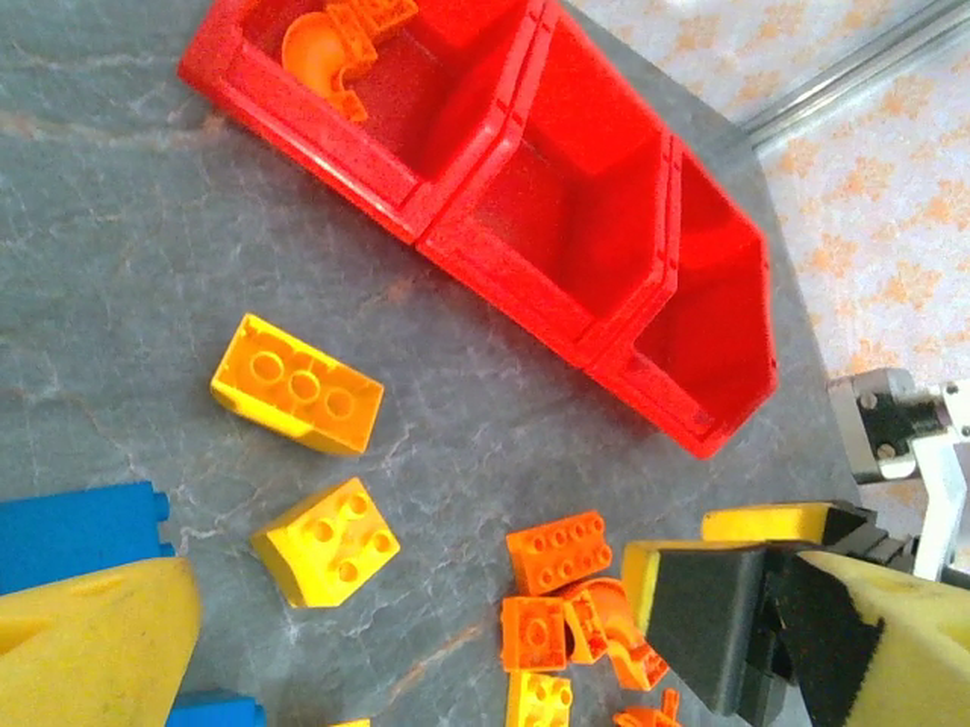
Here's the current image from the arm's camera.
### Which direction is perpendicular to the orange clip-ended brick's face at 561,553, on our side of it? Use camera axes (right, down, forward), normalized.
x=0.57, y=-0.38, z=-0.73

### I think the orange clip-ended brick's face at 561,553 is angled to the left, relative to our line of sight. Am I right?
no

